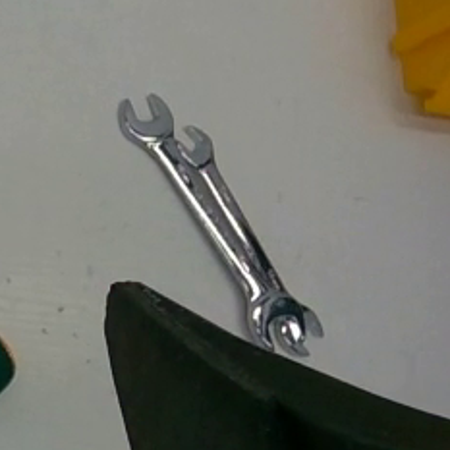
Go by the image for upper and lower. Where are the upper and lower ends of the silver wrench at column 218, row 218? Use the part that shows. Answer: column 137, row 91 and column 306, row 355
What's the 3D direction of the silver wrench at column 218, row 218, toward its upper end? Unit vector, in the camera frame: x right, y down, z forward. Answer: (-0.51, -0.86, -0.09)
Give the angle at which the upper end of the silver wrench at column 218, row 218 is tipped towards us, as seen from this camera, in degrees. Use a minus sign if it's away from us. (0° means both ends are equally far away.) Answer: 5
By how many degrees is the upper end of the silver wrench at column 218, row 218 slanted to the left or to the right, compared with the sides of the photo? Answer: left by 33°
